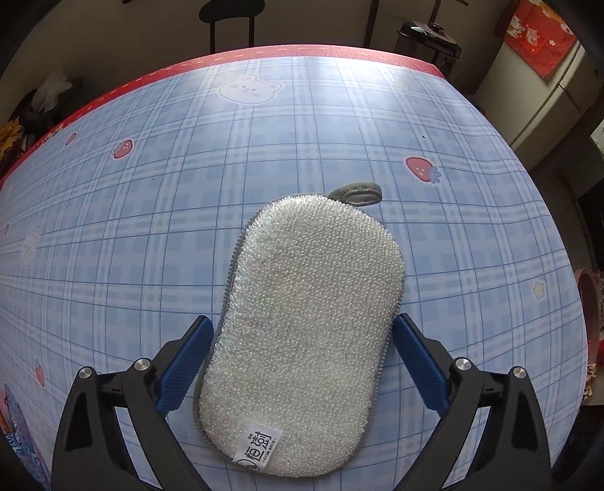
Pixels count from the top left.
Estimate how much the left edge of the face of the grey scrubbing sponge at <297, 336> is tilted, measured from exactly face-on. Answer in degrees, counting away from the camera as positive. 0
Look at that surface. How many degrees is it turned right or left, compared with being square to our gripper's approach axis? Right by 1 deg.
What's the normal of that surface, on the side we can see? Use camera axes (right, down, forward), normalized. x=0.03, y=-0.36, z=-0.93
